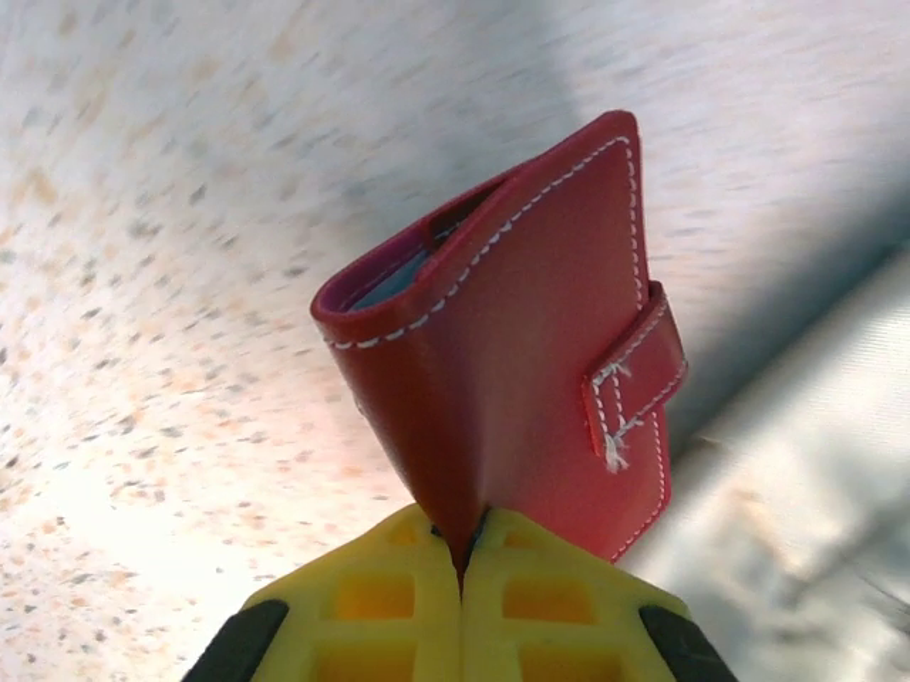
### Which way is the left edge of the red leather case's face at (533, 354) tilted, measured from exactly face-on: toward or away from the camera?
toward

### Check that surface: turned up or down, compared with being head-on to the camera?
down

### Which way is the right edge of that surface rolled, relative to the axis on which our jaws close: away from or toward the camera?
away

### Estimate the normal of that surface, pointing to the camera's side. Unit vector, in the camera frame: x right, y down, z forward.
(0.73, 0.17, -0.66)

